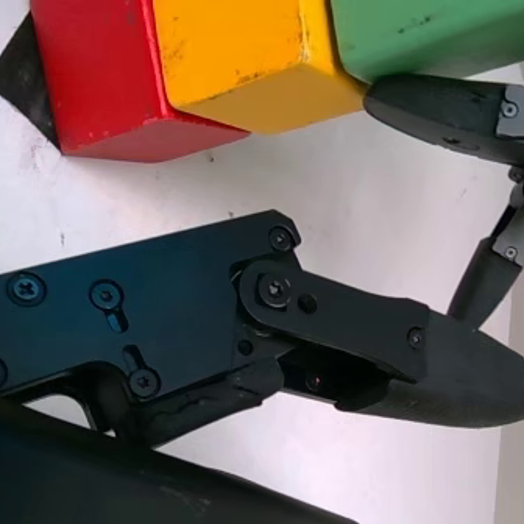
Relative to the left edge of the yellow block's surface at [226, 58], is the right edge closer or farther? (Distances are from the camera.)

closer

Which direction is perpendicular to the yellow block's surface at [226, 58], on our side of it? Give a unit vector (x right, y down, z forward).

[-0.54, 0.06, -0.84]

